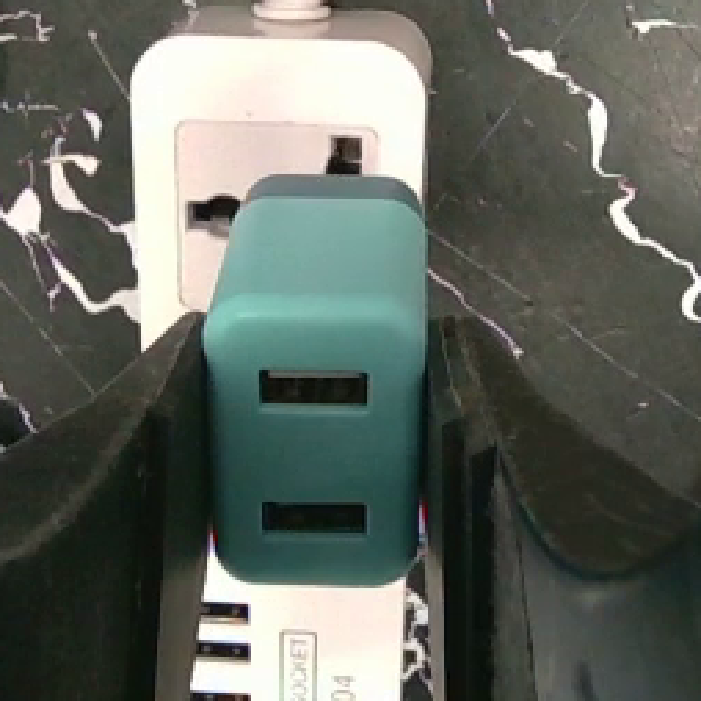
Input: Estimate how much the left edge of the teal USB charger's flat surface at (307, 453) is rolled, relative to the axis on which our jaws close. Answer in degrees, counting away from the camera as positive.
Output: 2
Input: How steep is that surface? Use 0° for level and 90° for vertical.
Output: 4°
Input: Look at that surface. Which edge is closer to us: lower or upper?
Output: the upper edge
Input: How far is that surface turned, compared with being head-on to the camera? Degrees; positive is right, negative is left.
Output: -5
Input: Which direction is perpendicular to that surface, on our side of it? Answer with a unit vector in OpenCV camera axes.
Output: [-0.04, 0.38, -0.92]
